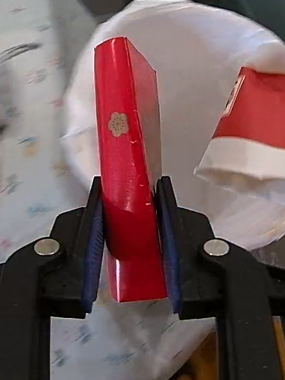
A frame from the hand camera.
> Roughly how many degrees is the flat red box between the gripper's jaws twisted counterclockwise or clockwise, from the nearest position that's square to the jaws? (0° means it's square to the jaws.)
5 deg counterclockwise
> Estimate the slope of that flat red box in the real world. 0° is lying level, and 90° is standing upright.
7 deg
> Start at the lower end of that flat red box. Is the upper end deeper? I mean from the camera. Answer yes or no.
yes
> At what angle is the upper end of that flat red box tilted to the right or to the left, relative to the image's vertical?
4 deg to the left
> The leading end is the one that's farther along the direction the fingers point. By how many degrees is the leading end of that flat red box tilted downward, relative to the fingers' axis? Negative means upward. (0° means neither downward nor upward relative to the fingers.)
-52
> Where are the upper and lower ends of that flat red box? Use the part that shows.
(119, 36) and (137, 302)
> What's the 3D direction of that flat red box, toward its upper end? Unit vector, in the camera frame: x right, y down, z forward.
(-0.08, -0.99, 0.12)
